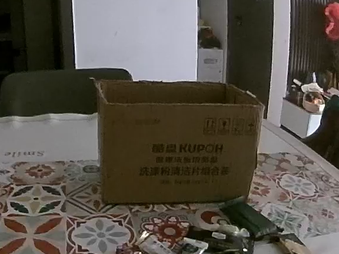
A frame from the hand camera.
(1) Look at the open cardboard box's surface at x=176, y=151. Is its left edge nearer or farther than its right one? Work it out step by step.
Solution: Normal (right, down, forward): [0.20, 0.34, -0.92]
Result: nearer
